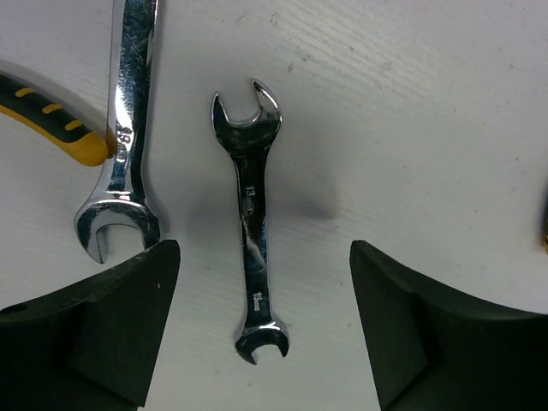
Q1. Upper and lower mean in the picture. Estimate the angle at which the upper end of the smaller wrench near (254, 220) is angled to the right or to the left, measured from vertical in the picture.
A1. To the left by 3 deg

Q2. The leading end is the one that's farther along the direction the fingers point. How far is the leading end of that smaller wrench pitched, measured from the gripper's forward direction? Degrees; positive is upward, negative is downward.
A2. 66

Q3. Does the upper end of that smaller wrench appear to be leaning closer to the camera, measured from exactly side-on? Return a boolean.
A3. True

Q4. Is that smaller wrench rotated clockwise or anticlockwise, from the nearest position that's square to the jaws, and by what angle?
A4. Anticlockwise by 1 deg

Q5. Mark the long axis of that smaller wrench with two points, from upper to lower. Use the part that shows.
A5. (246, 80) and (262, 363)

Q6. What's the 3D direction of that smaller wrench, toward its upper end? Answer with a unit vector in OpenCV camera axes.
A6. (-0.02, -0.90, -0.43)

